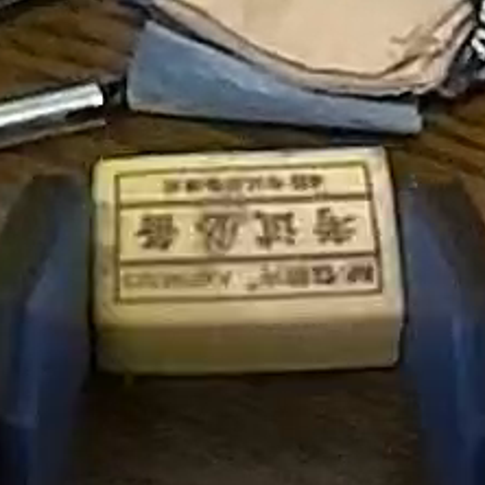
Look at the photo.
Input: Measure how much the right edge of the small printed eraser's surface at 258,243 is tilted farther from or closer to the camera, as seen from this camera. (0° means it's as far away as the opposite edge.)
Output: 0 deg
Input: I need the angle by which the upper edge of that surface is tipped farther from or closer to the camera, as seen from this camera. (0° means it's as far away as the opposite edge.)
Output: Farther by 16 deg
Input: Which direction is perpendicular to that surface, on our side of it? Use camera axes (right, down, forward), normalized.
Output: [-0.01, -0.27, -0.96]
